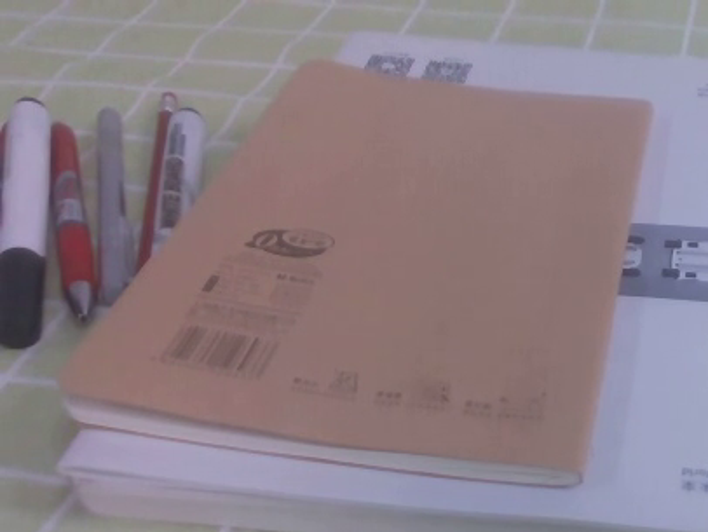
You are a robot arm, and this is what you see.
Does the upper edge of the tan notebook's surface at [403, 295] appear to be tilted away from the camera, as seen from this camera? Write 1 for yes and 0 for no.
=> 1
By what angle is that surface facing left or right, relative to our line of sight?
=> 3° left
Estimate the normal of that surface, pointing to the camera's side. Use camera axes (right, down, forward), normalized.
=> [-0.06, -0.82, -0.57]
